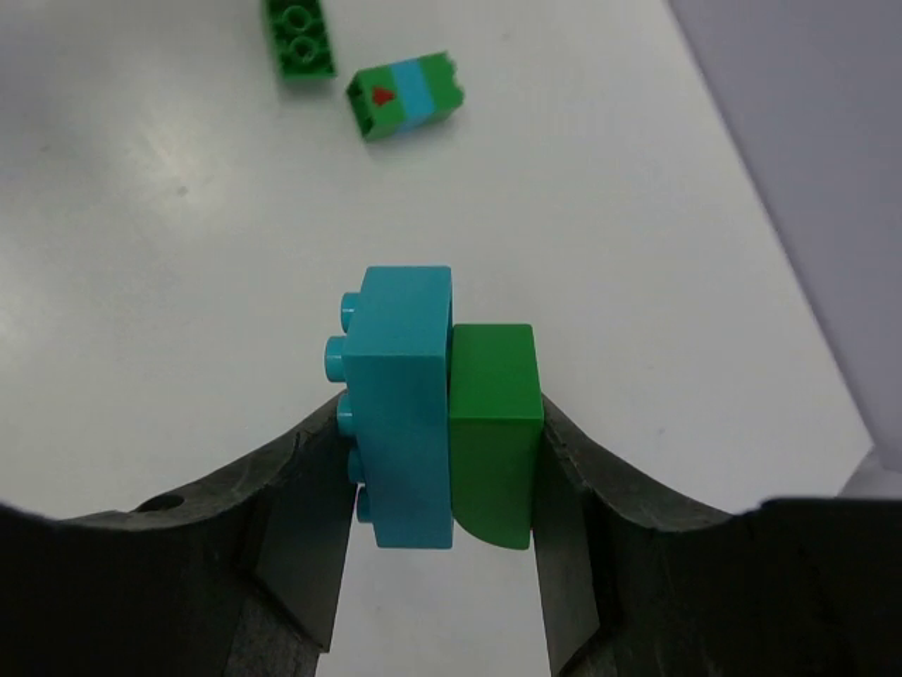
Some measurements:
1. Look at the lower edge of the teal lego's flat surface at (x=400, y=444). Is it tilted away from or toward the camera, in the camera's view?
away
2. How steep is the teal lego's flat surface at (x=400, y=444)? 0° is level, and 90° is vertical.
42°
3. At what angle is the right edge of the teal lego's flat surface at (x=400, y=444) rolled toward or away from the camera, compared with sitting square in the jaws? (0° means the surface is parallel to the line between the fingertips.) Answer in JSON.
{"direction": "toward", "degrees": 2}
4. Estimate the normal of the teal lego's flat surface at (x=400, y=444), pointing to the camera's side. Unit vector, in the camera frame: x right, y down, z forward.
[-0.06, 0.60, -0.80]
